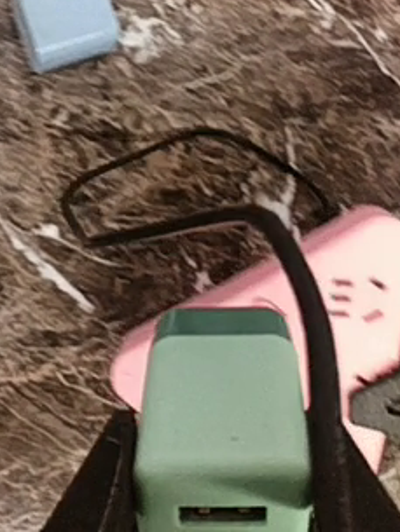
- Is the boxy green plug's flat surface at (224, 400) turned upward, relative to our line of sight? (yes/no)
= yes
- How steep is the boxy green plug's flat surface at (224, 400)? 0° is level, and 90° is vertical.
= 62°
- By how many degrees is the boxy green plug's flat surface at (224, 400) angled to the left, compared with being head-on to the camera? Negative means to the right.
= 2
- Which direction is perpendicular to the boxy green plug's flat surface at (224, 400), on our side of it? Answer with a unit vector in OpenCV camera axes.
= [-0.04, -0.88, -0.47]
